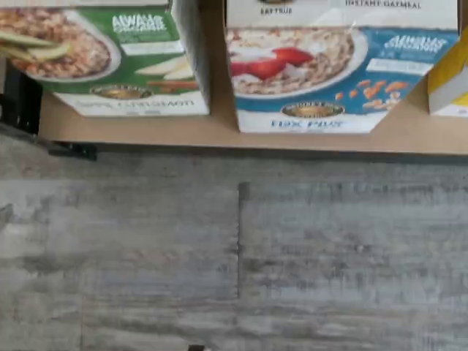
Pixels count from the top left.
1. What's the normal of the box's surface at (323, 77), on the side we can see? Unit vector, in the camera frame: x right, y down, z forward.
x=-0.02, y=0.98, z=-0.20
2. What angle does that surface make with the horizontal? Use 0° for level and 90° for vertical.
84°.
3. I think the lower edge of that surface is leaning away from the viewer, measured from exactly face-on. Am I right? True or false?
True.
